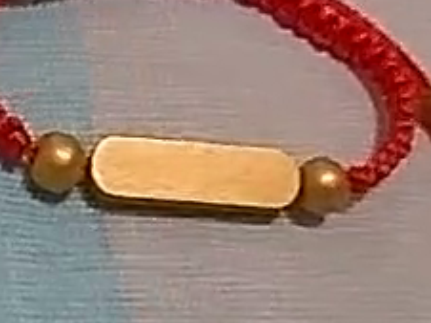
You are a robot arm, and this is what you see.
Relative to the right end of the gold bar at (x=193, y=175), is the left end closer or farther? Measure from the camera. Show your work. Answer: Ends: left (x=88, y=166); right (x=298, y=185)
Axis, right to left (right, down, forward): x=-0.93, y=-0.08, z=-0.35
Result: closer
